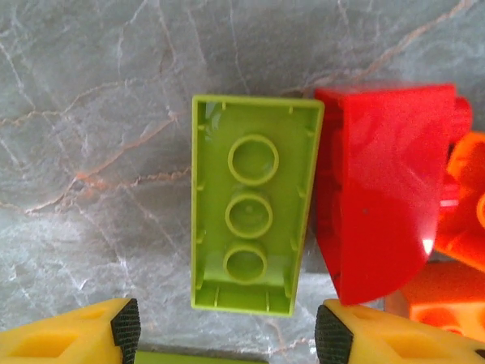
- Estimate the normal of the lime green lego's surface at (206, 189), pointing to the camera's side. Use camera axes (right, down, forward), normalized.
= (-0.12, 0.29, -0.95)
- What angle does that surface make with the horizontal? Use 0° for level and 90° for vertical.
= 5°.
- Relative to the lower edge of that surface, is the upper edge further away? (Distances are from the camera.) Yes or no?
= No.
